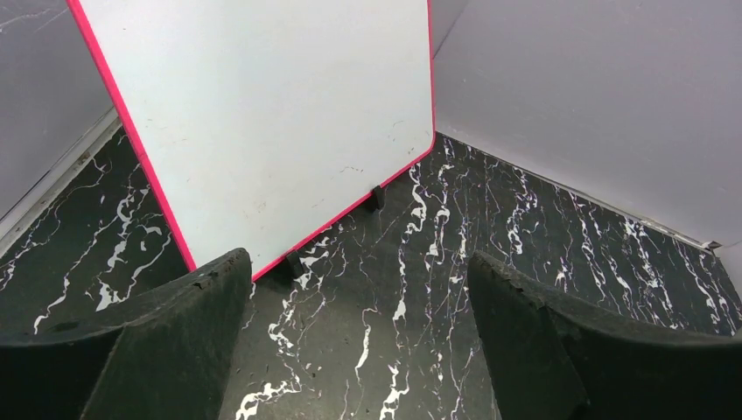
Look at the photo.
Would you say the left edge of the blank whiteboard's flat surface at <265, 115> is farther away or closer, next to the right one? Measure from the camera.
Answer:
closer
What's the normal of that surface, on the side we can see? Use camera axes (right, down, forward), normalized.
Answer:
[0.80, 0.24, -0.56]
